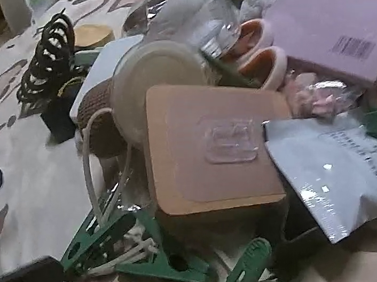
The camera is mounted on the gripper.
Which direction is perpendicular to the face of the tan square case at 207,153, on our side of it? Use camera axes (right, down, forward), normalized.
[0.20, -0.55, -0.81]

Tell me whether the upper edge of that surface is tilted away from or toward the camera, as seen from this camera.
Away from the camera.

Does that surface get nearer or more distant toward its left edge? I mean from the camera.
Nearer.

